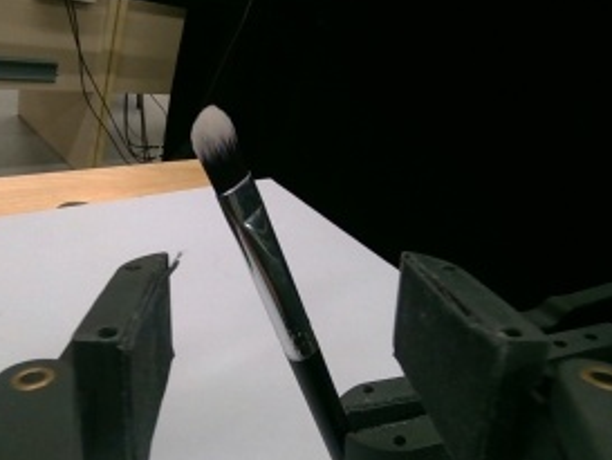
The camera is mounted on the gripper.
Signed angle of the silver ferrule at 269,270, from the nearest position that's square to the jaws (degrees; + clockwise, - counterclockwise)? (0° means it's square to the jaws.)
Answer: -22
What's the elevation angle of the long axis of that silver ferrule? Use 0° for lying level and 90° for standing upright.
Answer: 51°
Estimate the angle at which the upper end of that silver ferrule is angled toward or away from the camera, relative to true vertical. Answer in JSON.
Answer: {"direction": "toward", "degrees": 4}
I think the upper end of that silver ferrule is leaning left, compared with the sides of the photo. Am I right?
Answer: yes
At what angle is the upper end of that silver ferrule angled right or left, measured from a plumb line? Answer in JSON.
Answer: {"direction": "left", "degrees": 39}
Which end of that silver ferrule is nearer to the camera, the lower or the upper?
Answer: upper
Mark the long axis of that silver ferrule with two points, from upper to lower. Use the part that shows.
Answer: 234,182 and 305,358
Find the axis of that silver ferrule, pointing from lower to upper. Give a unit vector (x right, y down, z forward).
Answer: (-0.31, -0.86, -0.41)
